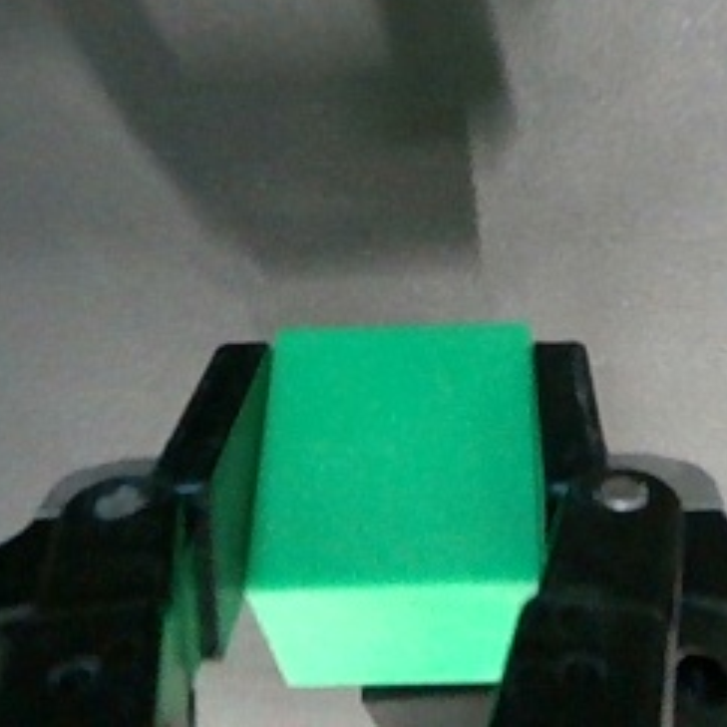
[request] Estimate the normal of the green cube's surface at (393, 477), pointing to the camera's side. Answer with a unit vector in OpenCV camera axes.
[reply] (-0.12, -0.51, -0.85)
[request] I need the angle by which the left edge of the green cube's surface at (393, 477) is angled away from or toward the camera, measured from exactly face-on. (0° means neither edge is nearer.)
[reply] Away from the camera by 7°.
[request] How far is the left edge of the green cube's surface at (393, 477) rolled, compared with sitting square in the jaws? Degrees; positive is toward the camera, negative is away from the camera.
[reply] -2
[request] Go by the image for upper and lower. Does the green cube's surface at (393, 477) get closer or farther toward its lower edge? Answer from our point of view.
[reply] Closer.
